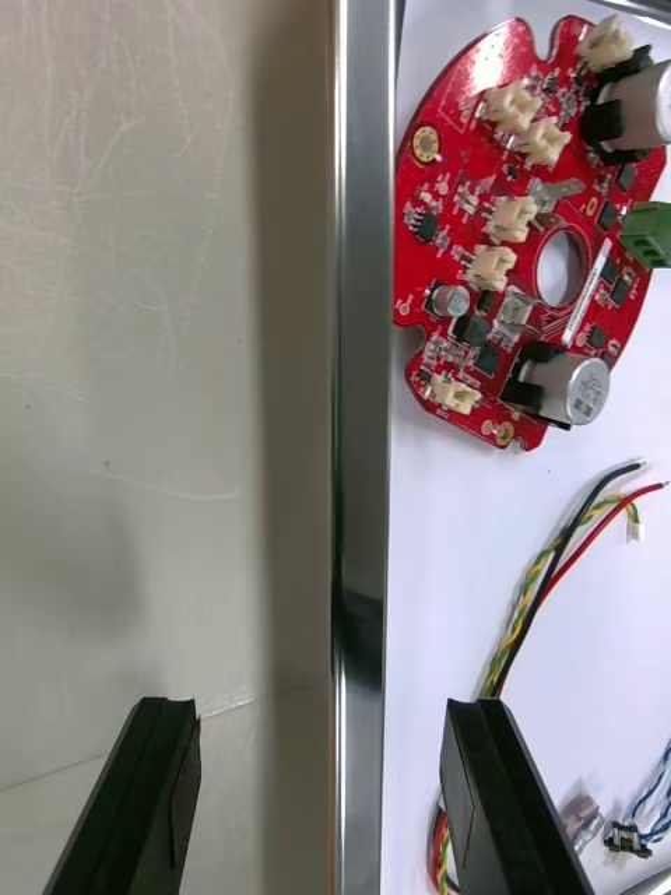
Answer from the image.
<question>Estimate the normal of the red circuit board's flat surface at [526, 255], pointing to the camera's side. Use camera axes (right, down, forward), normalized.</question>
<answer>x=0.55, y=0.27, z=-0.79</answer>
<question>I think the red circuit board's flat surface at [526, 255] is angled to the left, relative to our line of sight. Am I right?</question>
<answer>No.</answer>
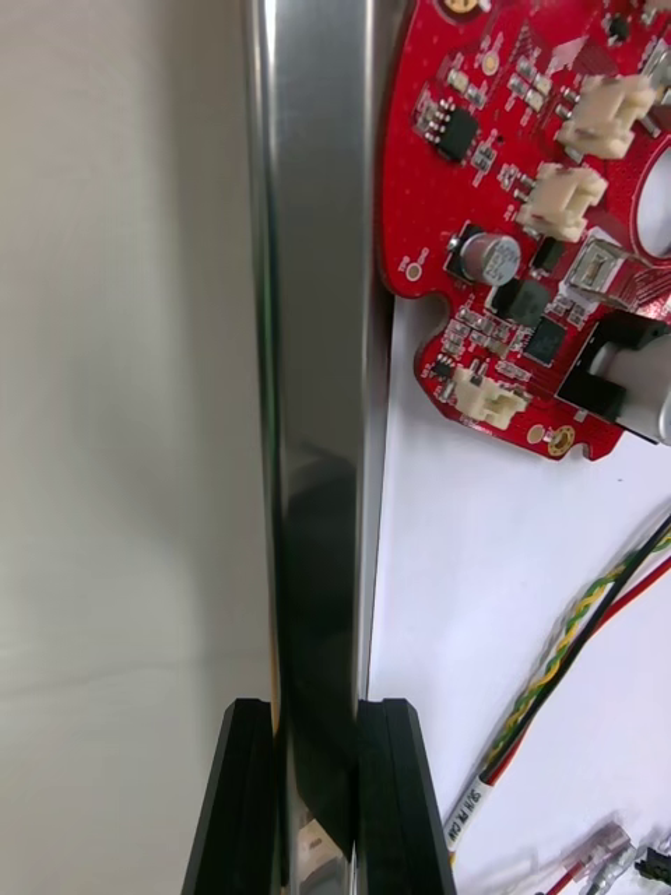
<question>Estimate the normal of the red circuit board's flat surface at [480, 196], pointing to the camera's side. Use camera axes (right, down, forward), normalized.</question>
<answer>x=0.27, y=0.37, z=-0.89</answer>
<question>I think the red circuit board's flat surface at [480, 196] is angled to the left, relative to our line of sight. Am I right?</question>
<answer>No.</answer>
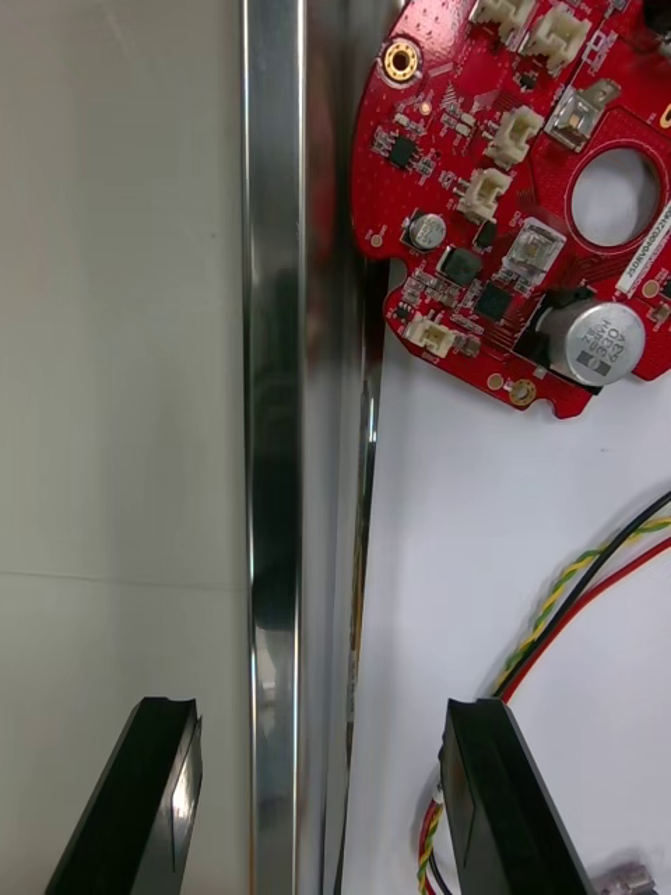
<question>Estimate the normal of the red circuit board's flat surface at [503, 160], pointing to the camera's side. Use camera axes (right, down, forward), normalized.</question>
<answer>x=0.08, y=0.33, z=-0.94</answer>
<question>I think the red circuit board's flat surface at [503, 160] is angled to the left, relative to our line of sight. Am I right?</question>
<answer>No.</answer>
